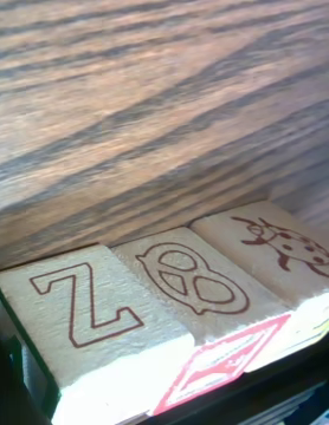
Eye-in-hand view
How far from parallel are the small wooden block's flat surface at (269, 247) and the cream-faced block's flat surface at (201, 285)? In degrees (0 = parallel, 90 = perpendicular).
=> 2°
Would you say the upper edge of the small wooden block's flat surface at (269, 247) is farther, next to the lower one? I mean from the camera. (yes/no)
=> Yes
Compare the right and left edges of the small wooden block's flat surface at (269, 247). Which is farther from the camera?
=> Right
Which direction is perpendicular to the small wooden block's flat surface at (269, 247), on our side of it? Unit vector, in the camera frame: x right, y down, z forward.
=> [0.27, -0.78, -0.57]
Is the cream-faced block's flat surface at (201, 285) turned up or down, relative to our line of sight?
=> Up
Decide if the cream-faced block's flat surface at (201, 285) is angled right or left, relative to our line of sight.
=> Right
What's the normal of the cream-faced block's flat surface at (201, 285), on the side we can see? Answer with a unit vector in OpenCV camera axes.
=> [0.30, -0.78, -0.55]
